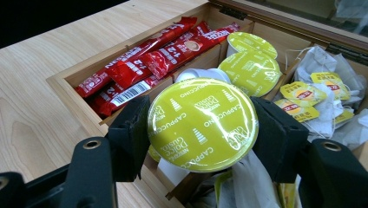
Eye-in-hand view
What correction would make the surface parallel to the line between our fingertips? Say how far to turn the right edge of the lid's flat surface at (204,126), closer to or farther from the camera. turn it 7 deg farther from the camera
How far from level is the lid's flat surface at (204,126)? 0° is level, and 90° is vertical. 7 deg
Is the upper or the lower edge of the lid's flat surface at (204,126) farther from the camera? upper
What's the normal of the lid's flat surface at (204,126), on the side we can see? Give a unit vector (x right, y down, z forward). x=-0.12, y=-0.59, z=-0.80
